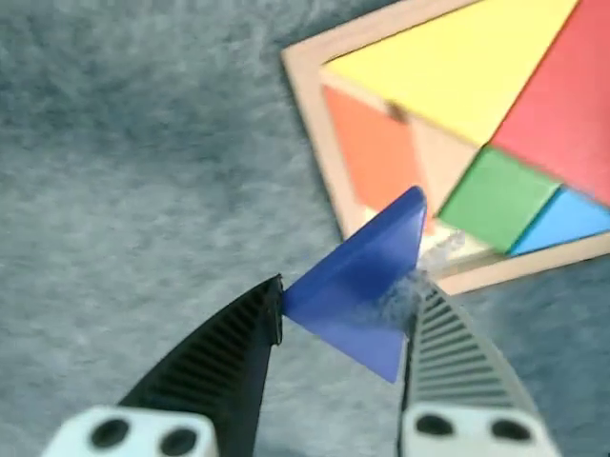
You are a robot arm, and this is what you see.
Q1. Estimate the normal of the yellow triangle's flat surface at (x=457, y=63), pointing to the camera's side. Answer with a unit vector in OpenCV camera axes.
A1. [-0.07, 0.38, -0.92]

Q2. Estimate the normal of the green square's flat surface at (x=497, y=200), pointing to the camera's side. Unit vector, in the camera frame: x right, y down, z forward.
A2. [-0.03, 0.40, -0.92]

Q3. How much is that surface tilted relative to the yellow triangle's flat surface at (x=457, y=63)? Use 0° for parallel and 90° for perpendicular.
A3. 2 degrees

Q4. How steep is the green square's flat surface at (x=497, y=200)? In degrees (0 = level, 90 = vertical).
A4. 2 degrees

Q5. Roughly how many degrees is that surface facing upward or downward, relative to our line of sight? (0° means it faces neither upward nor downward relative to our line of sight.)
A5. Downward by 21 degrees

